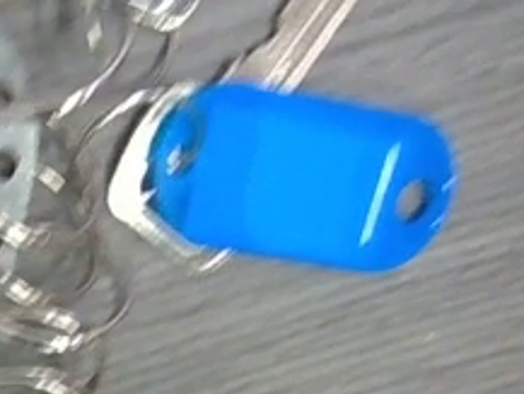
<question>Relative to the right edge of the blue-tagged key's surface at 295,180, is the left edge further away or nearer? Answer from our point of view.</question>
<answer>nearer</answer>
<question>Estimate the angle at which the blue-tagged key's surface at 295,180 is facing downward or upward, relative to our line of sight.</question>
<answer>down by 3°</answer>
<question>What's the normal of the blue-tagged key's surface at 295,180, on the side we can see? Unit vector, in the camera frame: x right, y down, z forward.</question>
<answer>x=0.47, y=0.06, z=-0.88</answer>
